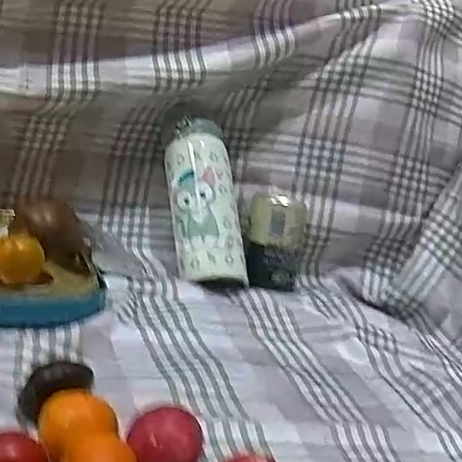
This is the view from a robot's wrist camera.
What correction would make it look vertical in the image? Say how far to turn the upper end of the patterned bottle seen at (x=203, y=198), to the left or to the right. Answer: Turn it 7° right
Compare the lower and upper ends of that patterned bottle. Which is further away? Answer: Upper
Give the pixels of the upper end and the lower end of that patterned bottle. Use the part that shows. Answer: (x=190, y=107) and (x=214, y=291)
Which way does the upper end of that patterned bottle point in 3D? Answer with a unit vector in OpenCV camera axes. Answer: [-0.10, -0.92, 0.39]
